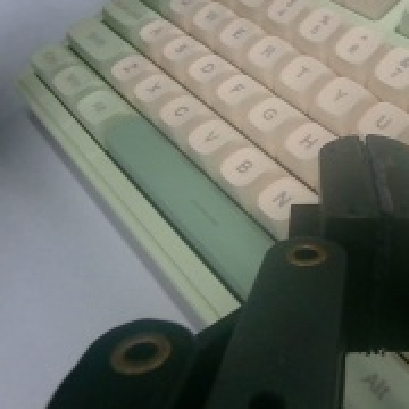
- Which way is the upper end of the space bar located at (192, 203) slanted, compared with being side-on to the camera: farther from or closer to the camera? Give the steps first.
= Ends: upper (116, 125); lower (263, 277)
Axis, lower to upper (right, down, forward): (-0.53, -0.55, 0.64)
Result: farther
